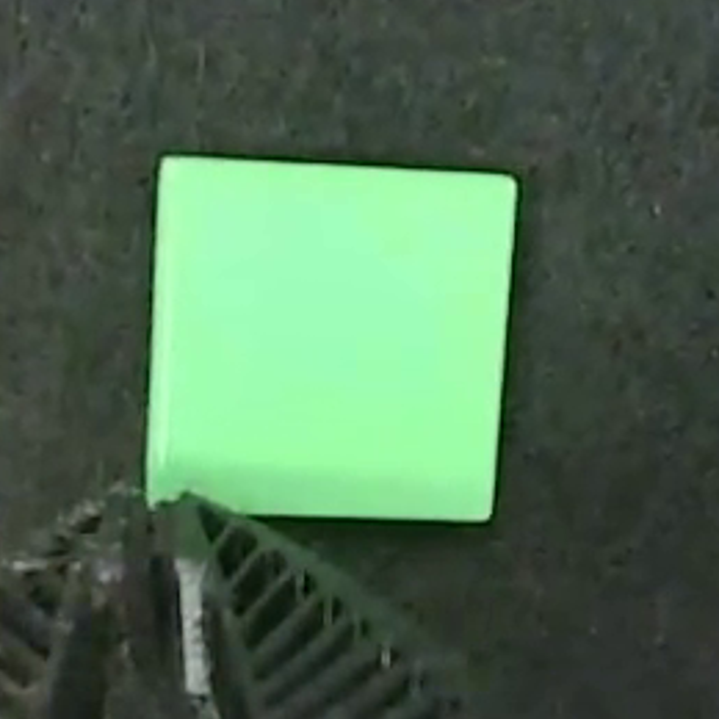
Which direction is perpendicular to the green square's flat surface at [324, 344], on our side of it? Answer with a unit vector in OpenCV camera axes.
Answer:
[0.16, 0.11, -0.98]
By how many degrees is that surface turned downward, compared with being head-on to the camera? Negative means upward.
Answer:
5
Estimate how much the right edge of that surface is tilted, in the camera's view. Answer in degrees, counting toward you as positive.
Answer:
-8
